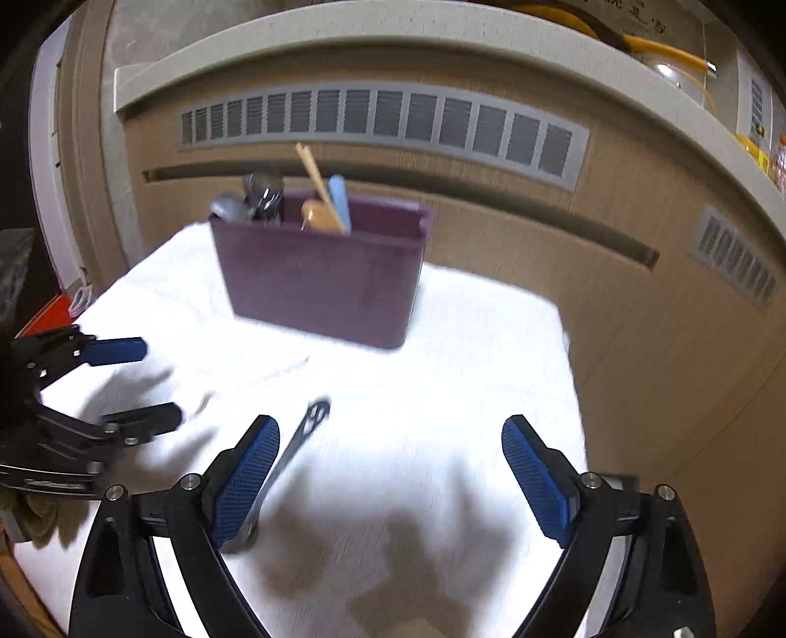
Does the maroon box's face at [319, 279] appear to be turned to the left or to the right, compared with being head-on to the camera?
left
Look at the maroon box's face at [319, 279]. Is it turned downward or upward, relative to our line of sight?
down
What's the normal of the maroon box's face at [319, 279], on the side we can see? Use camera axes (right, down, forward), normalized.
[-0.20, 0.62, -0.76]
